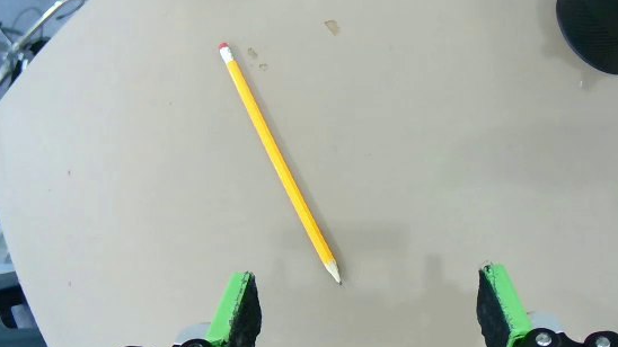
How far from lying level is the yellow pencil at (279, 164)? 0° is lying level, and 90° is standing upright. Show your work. Ends: lower (340, 283); upper (222, 43)
Axis, upper to lower (right, down, forward): x=0.45, y=0.87, z=-0.20
Up: x=-0.25, y=-0.09, z=-0.96
Result: 0 deg
